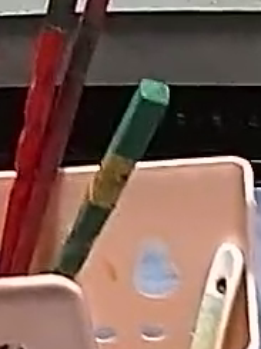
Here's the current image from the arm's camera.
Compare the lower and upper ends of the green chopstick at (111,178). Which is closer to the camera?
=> The upper end.
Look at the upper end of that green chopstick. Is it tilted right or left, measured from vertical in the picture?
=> Right.
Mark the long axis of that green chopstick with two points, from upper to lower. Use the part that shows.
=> (162,83) and (61,275)
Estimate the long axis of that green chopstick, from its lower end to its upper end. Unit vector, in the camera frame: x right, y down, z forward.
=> (0.37, -0.68, -0.64)
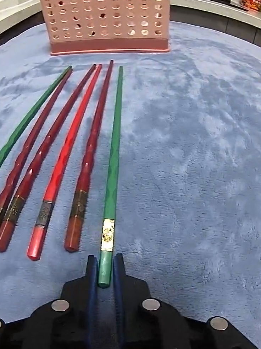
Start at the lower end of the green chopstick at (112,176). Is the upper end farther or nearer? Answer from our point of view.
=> Farther.
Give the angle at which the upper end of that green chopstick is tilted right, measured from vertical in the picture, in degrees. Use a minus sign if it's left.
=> 5
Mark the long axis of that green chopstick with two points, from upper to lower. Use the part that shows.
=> (121,66) and (103,288)
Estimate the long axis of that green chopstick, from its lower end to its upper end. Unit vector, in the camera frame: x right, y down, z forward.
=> (0.02, -0.80, 0.60)
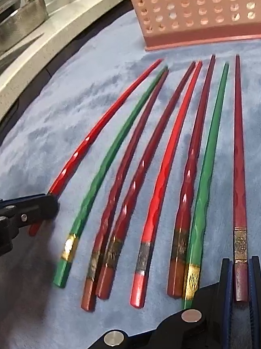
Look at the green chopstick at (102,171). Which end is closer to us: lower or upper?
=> The lower end.
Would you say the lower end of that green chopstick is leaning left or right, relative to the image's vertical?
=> Left.
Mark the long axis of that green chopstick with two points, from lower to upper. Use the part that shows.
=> (58,286) and (166,66)
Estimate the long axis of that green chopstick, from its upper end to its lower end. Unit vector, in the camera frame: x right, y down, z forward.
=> (-0.38, 0.82, -0.42)
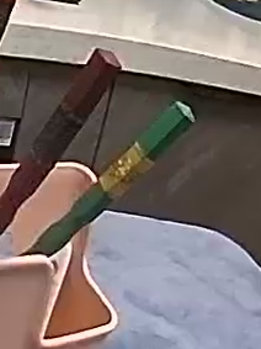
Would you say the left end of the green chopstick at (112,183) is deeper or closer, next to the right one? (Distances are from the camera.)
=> Deeper.
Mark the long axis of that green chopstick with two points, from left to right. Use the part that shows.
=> (33,258) and (188,106)
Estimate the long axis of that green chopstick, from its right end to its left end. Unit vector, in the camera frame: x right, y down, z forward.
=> (-0.72, 0.64, 0.27)
